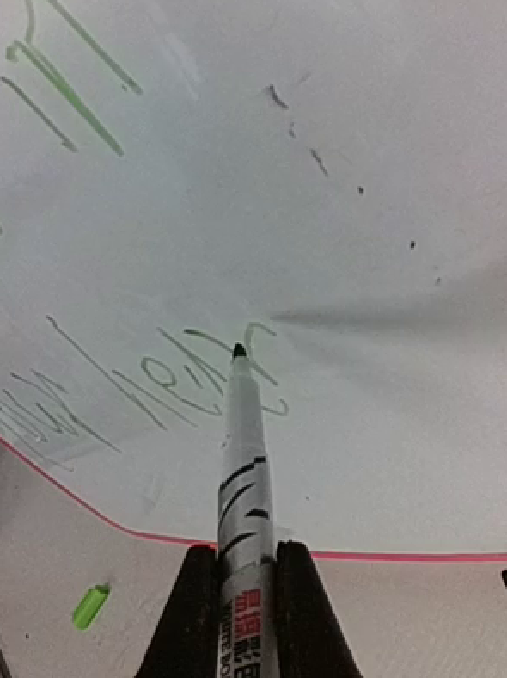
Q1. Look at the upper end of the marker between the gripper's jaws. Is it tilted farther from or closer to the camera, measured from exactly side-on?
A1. farther

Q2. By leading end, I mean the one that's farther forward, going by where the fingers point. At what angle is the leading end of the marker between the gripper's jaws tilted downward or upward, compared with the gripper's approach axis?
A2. 5 degrees down

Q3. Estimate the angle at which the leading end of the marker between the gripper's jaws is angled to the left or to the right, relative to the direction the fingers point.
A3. 1 degree left

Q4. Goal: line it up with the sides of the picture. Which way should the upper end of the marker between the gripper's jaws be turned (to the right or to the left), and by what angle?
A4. 0 degrees

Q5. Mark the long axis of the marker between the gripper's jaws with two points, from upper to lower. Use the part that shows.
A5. [244, 344] and [247, 677]

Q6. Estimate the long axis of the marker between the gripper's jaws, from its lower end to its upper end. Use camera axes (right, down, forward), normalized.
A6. x=-0.02, y=-0.48, z=0.88

